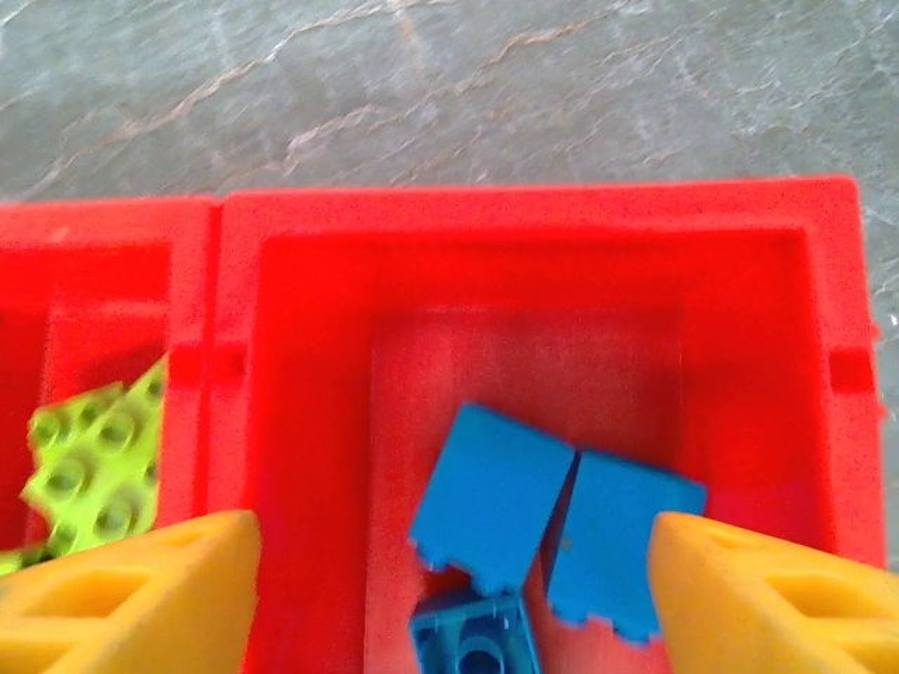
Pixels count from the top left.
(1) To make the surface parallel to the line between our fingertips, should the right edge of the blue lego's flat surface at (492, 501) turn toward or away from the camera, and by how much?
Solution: Turn it 5° away from the camera
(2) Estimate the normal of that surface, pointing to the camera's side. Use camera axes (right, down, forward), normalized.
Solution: [-0.11, -0.13, -0.99]
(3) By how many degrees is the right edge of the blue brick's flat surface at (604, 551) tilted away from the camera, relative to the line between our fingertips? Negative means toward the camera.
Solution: -7
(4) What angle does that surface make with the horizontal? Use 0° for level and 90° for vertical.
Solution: 2°
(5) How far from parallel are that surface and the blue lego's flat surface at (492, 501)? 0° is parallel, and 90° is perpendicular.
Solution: 2°
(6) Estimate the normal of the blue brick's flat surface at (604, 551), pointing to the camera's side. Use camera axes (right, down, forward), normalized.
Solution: [-0.14, -0.10, -0.99]
